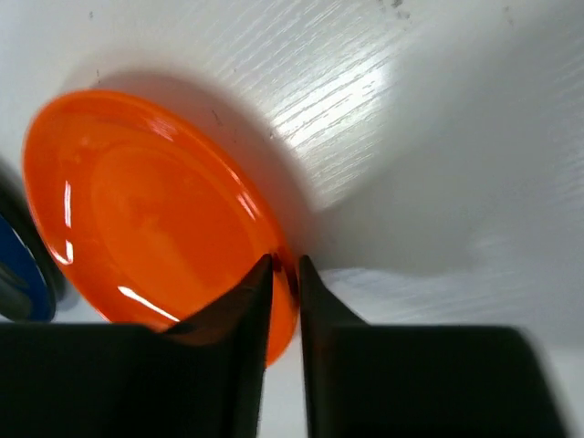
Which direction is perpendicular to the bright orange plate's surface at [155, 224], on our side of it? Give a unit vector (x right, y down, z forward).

(-0.40, 0.49, -0.77)

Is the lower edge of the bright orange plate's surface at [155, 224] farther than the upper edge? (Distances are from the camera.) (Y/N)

Y

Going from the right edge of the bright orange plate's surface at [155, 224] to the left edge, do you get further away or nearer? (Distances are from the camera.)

further away

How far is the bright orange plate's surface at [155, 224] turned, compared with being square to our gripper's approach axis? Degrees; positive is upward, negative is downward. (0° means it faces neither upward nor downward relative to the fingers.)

18

